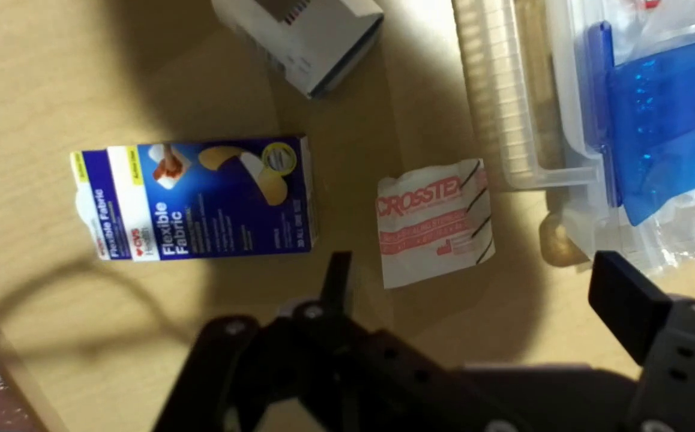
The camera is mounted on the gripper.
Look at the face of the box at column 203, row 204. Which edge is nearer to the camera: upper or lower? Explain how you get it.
Normal (right, down, forward): [-0.05, 0.25, -0.97]
Result: The upper edge.
